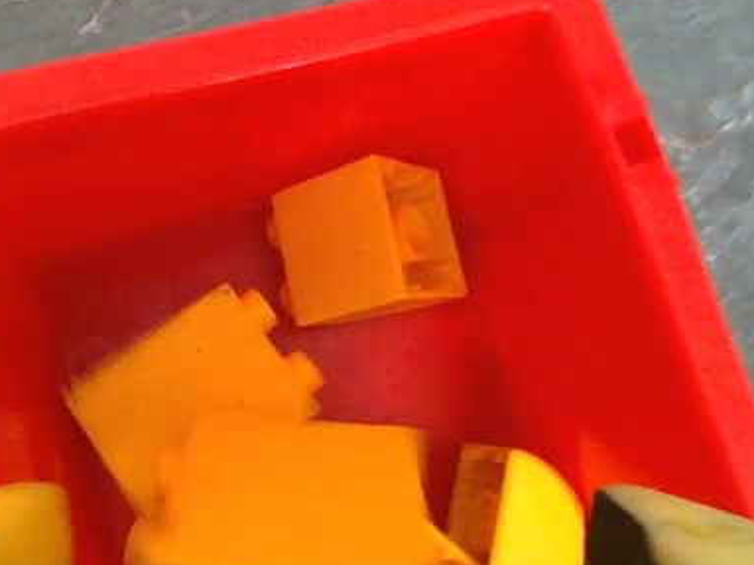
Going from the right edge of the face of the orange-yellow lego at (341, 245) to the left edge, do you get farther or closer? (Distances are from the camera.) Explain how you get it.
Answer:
Normal (right, down, forward): [-0.45, 0.13, -0.88]
Result: farther
